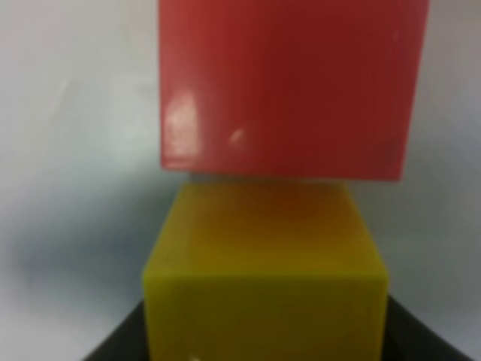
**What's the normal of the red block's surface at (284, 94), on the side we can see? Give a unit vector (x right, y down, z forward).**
(-0.02, 0.23, -0.97)

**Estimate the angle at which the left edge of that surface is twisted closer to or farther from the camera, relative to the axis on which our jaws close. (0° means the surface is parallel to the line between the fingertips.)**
2 degrees farther

